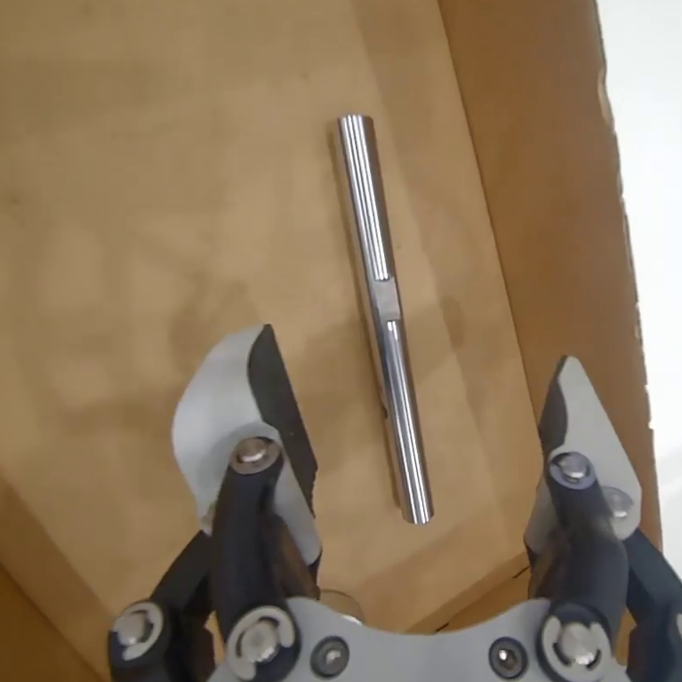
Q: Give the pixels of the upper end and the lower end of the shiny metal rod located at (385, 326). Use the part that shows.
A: (348, 115) and (421, 524)
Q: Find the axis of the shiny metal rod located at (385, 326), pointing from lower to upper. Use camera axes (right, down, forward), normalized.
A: (-0.20, -0.96, -0.20)
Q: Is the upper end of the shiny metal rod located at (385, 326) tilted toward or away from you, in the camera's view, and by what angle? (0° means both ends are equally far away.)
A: Toward by 13°.
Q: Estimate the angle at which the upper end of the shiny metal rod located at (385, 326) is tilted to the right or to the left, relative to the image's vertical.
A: Left by 10°.
